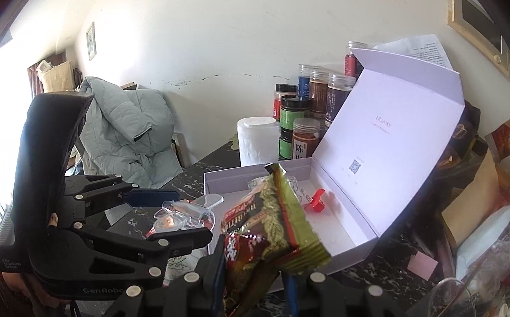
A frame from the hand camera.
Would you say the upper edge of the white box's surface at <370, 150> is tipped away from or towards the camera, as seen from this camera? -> Away from the camera.
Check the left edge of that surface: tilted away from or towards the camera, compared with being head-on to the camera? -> Away from the camera.
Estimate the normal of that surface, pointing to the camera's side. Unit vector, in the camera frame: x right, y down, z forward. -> x=-0.87, y=-0.29, z=-0.40
